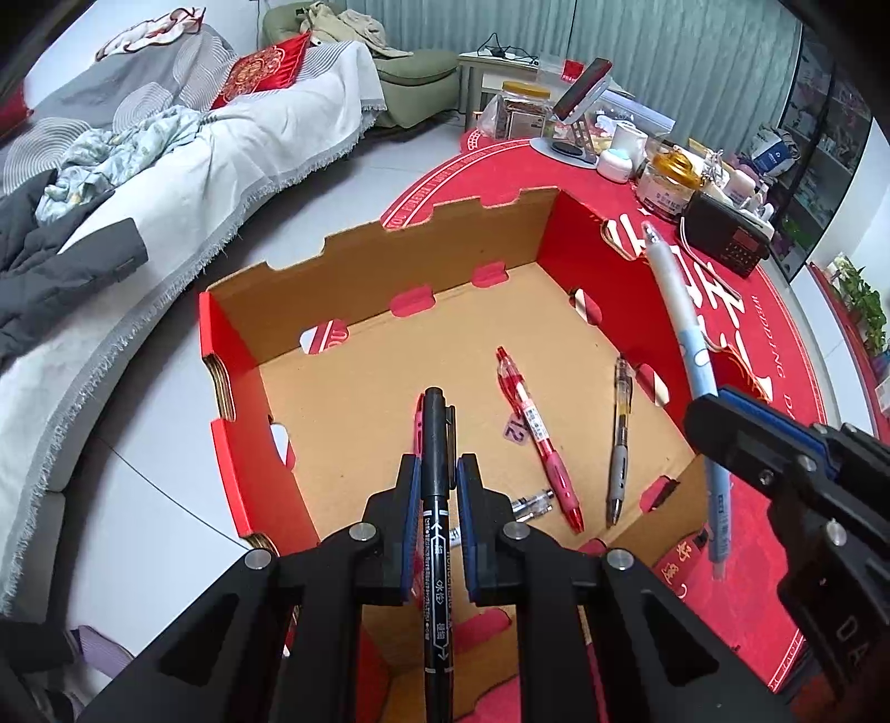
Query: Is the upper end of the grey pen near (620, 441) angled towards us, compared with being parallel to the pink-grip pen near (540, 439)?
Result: no
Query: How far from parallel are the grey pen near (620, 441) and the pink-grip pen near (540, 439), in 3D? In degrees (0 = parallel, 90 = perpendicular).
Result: 38 degrees
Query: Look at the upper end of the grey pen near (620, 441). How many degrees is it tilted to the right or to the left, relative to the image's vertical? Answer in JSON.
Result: {"direction": "right", "degrees": 4}
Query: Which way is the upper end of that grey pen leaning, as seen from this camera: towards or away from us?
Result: away
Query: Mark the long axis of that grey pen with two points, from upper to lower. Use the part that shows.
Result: (622, 355) and (611, 525)
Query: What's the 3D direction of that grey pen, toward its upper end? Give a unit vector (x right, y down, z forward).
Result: x=0.32, y=-0.74, z=0.59
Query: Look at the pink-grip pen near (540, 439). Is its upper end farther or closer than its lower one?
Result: farther
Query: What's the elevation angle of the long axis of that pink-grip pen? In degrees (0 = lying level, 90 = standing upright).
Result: 0 degrees
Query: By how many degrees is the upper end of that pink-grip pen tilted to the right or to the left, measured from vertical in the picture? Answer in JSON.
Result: {"direction": "left", "degrees": 25}
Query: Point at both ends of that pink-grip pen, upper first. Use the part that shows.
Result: (495, 348) and (582, 532)
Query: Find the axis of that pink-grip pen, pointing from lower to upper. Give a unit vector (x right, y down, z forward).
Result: x=-0.33, y=-0.79, z=0.51
